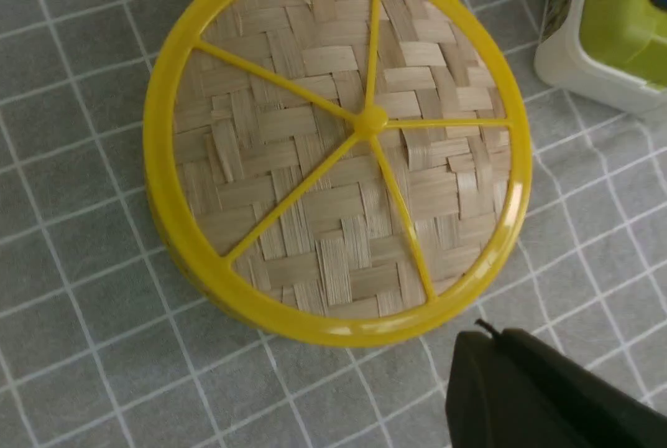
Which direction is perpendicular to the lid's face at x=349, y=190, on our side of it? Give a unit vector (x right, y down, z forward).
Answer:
[0.30, -0.13, -0.95]
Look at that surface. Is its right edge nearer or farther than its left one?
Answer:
farther
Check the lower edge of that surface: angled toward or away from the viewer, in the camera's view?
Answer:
toward
